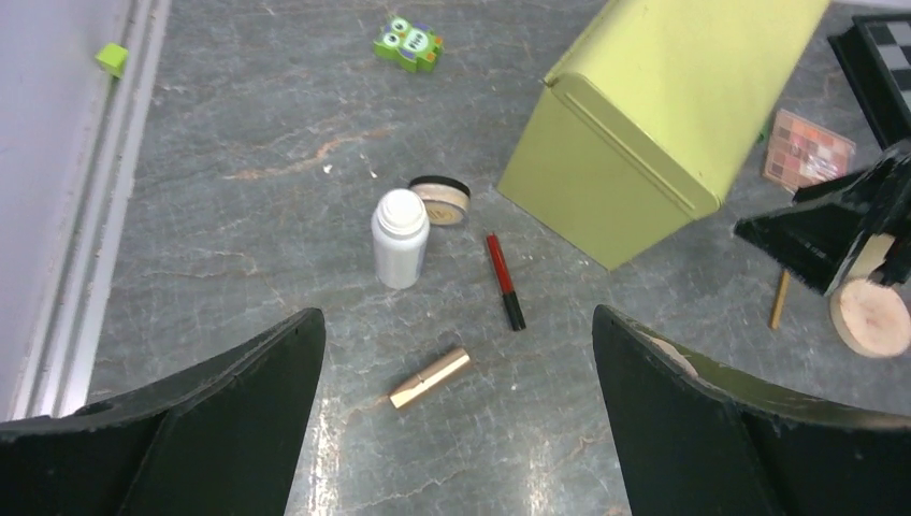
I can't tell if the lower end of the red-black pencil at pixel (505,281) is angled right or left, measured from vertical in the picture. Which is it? right
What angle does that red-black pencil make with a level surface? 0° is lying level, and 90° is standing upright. 0°
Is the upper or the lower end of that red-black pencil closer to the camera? the lower end
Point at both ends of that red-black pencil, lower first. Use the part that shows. (519,330) and (490,233)
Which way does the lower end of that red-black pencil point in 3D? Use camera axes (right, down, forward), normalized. (0.27, 0.93, -0.25)
